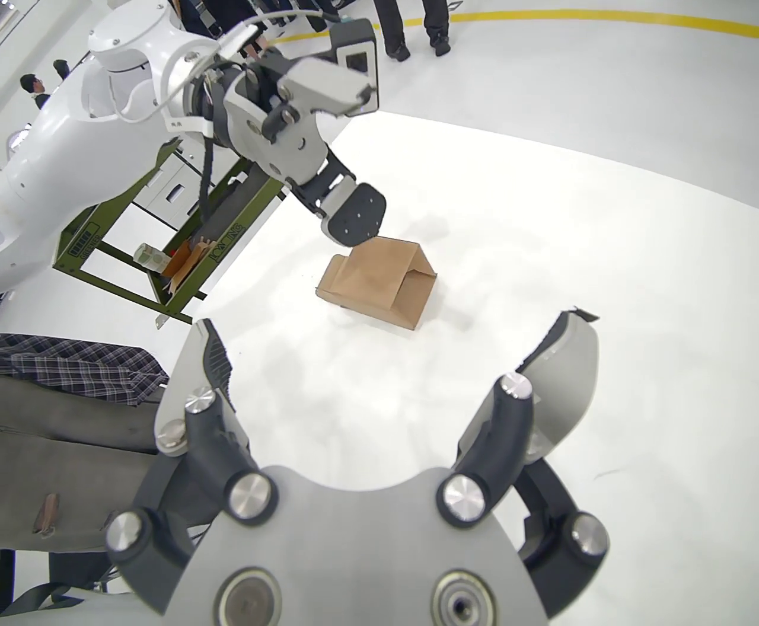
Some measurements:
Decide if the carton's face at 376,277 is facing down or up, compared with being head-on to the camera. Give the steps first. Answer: Normal (right, down, forward): [-0.45, -0.28, -0.85]
Result: up
